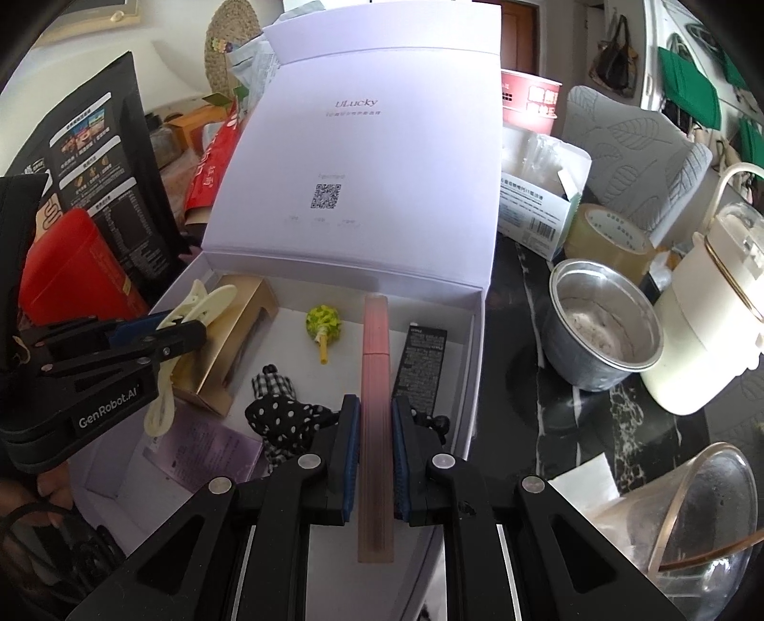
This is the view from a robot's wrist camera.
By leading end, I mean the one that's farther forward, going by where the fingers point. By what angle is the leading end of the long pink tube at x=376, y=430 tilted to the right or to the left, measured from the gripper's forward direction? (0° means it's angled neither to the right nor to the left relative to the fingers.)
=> 0°.
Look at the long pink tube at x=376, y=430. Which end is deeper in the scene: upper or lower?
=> Upper.
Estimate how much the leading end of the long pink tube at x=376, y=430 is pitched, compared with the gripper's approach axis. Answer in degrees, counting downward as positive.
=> -34
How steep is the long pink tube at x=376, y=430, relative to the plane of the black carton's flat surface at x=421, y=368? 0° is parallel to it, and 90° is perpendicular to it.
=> 2°.
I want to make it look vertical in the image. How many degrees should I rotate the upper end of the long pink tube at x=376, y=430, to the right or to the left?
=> 0°.
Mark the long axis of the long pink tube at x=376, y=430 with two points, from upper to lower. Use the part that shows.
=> x=376, y=294 and x=375, y=563
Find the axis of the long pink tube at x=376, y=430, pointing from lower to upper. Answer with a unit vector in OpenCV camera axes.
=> x=-0.01, y=-0.72, z=0.70
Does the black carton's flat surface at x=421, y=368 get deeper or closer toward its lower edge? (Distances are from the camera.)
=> Closer.
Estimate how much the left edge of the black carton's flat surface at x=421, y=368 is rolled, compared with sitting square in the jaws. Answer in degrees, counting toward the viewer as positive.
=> -5
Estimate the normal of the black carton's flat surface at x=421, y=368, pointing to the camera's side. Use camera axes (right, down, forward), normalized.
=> x=-0.08, y=-0.67, z=-0.74
